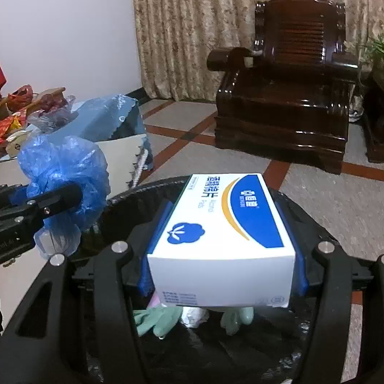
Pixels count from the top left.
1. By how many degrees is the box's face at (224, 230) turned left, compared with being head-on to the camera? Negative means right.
3
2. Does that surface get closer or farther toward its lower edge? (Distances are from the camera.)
Closer.
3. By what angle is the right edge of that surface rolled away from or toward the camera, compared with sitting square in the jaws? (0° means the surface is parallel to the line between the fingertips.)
2 deg toward the camera.
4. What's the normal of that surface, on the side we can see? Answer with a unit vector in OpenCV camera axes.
(-0.07, -0.92, -0.39)
